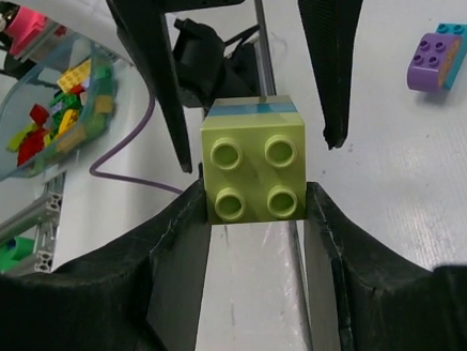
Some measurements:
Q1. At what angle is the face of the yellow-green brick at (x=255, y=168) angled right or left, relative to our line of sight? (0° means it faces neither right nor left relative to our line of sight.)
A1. Right by 3 degrees.

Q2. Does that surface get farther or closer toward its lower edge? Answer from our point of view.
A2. Farther.

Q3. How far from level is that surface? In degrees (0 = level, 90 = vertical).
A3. 56 degrees.

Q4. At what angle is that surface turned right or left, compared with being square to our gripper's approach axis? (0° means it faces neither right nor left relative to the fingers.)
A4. Right by 7 degrees.

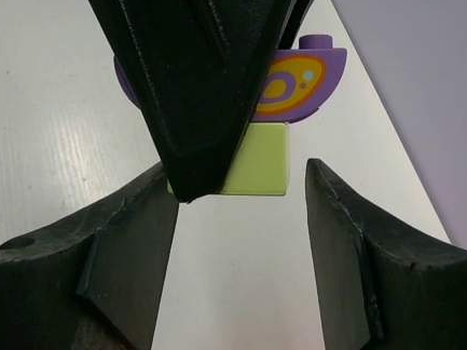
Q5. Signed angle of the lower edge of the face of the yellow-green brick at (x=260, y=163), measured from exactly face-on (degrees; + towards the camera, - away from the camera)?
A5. -7

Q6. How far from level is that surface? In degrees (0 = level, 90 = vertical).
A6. 40 degrees.

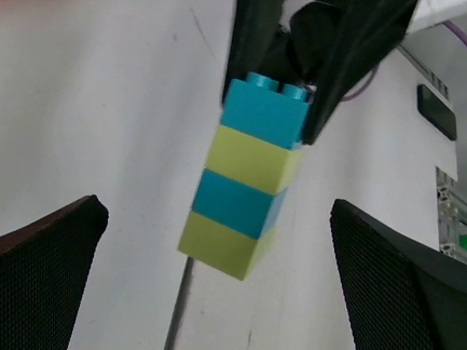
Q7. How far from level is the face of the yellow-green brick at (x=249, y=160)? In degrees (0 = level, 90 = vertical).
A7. 58 degrees.

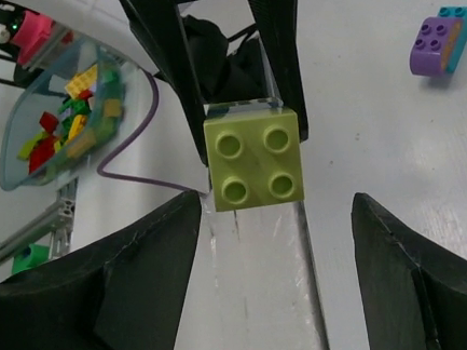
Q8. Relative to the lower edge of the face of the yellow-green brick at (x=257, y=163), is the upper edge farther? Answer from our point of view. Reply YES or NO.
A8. NO

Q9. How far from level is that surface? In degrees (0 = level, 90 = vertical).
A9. 61 degrees.

